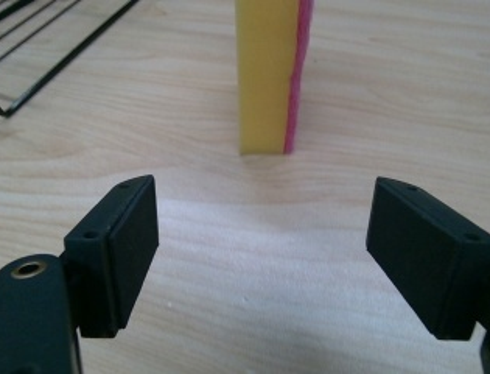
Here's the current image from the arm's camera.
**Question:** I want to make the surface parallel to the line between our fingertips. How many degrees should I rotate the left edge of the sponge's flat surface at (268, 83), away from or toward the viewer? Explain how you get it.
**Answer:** Normal (right, down, forward): x=-0.05, y=0.82, z=-0.57
Line between the fingertips: x=1.00, y=0.01, z=0.03
Result: turn it toward the viewer by 4°

